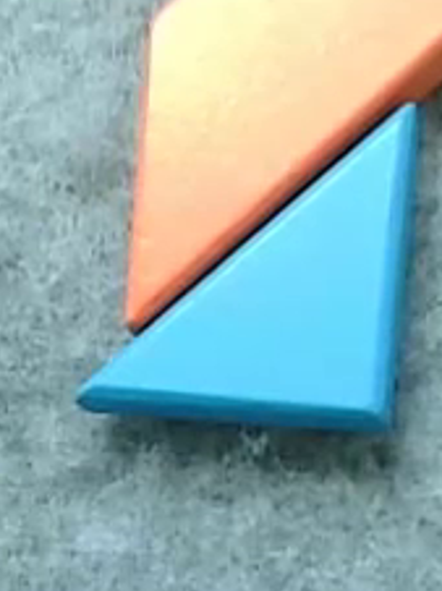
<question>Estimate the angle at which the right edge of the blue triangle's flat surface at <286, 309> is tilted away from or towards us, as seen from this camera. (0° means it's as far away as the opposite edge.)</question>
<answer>Towards by 7°.</answer>
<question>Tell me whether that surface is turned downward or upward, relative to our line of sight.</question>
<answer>Up.</answer>
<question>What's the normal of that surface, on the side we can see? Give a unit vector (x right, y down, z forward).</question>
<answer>(-0.17, -0.33, -0.93)</answer>
